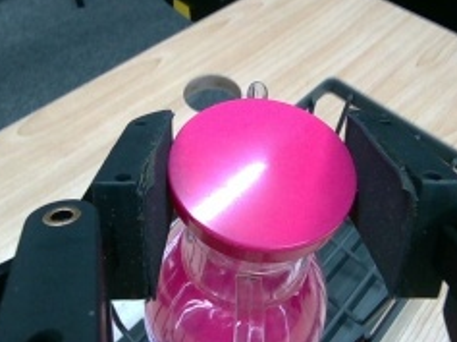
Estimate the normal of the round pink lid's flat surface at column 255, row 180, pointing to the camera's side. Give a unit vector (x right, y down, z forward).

(0.06, -0.60, -0.80)

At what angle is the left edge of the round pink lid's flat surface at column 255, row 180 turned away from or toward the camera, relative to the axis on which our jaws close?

toward the camera by 3°

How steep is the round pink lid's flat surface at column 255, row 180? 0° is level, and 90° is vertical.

1°

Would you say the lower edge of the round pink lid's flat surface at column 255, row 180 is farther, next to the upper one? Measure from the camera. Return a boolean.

false

